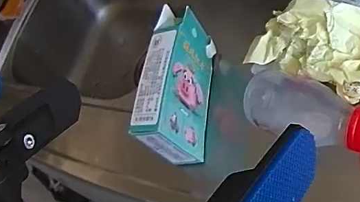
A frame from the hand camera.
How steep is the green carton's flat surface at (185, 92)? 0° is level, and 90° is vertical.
88°
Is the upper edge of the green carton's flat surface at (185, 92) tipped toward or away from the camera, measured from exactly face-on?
away
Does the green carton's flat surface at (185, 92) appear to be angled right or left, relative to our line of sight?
right
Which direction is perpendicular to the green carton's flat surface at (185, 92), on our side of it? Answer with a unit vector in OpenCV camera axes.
[0.83, -0.09, -0.55]
